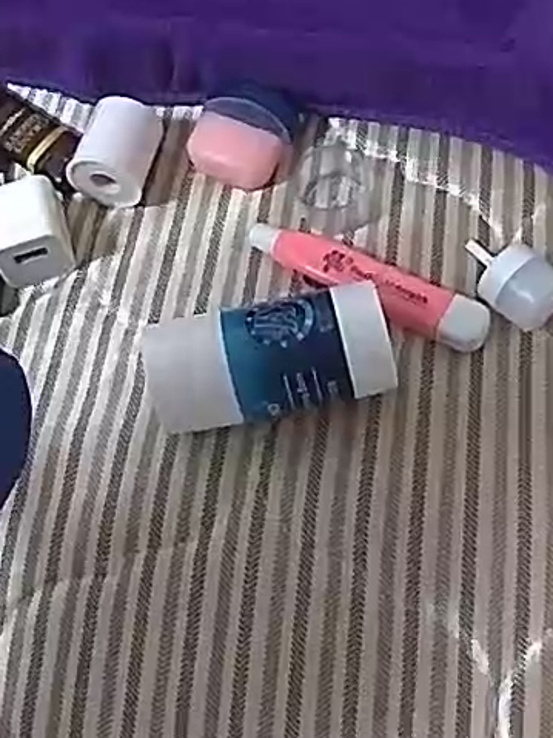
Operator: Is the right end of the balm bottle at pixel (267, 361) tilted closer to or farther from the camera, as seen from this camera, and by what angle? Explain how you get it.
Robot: Ends: right (388, 328); left (145, 390)
Axis, left to right (right, down, forward): x=0.96, y=-0.26, z=-0.07
Result: Closer to the camera by 4 degrees
